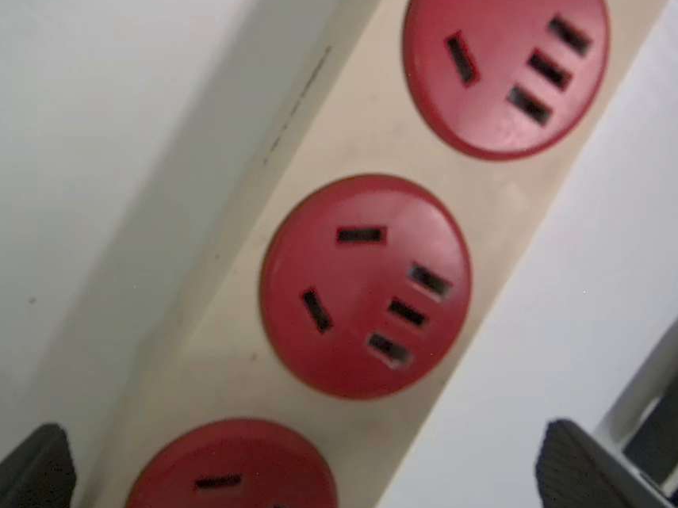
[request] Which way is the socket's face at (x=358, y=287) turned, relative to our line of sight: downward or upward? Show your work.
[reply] Normal (right, down, forward): x=0.20, y=0.32, z=-0.92
Result: Down
